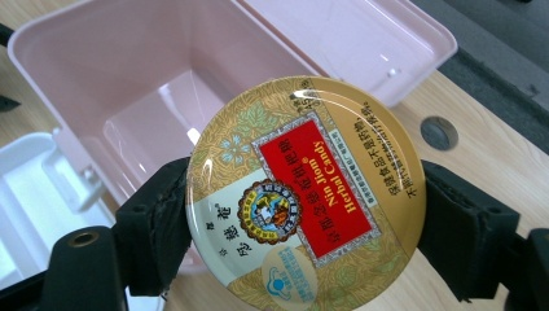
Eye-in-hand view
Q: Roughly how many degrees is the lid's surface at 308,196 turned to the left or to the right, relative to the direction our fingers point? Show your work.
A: Normal (right, down, forward): x=0.05, y=-0.08, z=-1.00
Fingers: x=-0.01, y=-0.31, z=0.95
Result: right by 3°
